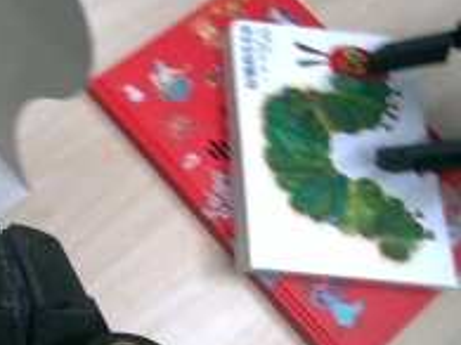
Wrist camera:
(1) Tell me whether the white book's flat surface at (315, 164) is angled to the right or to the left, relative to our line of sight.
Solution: right
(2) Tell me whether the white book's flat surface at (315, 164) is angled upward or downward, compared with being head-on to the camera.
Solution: up
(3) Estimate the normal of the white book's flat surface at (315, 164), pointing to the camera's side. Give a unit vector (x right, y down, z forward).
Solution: x=0.48, y=-0.39, z=-0.79
